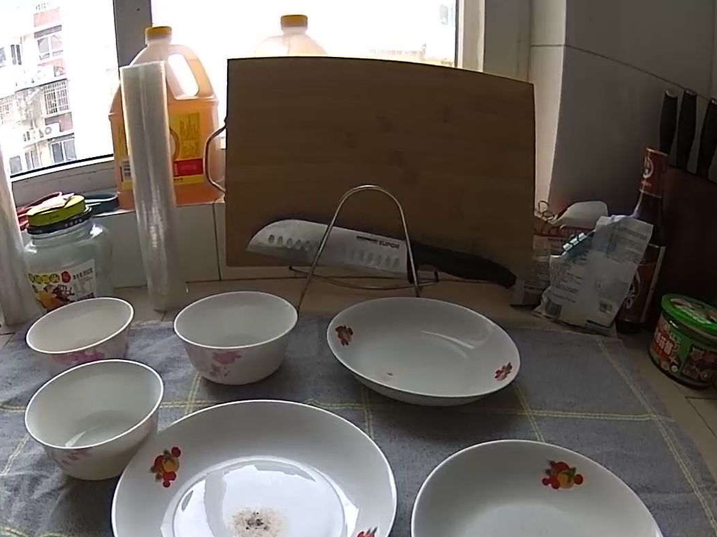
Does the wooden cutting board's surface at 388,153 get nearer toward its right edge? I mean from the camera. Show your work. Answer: Normal (right, down, forward): x=0.09, y=0.07, z=-0.99
Result: no
